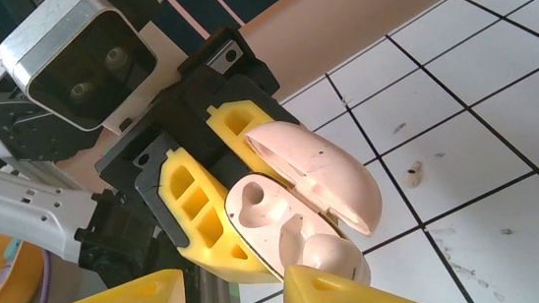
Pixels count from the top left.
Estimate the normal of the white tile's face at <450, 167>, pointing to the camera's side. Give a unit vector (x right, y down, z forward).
x=-0.52, y=-0.62, z=-0.59

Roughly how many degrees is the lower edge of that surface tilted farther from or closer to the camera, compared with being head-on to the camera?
closer by 37 degrees

